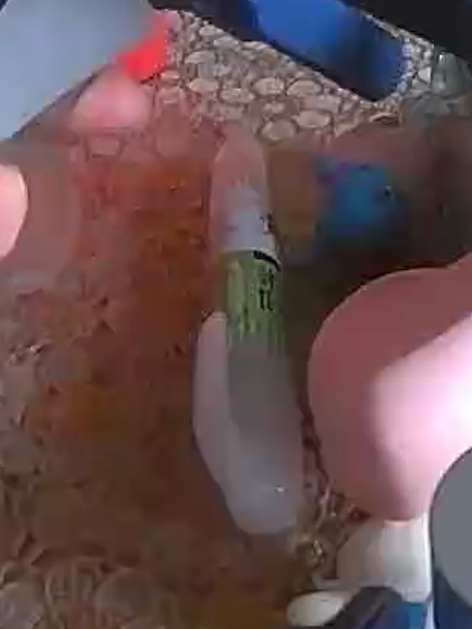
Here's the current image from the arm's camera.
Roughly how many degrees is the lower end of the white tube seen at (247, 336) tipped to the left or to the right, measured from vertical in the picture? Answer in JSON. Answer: {"direction": "right", "degrees": 3}
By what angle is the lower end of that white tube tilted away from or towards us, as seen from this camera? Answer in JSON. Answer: {"direction": "towards", "degrees": 52}
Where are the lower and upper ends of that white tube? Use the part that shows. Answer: (261, 537) and (240, 134)
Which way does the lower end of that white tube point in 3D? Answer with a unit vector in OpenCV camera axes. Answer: x=0.03, y=0.63, z=-0.78
